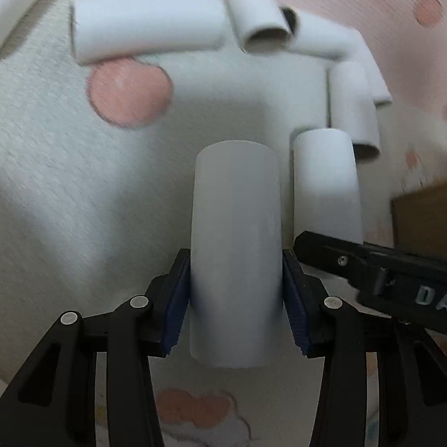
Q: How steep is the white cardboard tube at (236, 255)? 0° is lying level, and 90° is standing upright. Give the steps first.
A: Ends: upper (237, 141); lower (235, 367)
Axis, lower to upper (right, down, forward): [0.02, -0.99, 0.11]
Up: [0.43, -0.08, -0.90]
Result: 0°
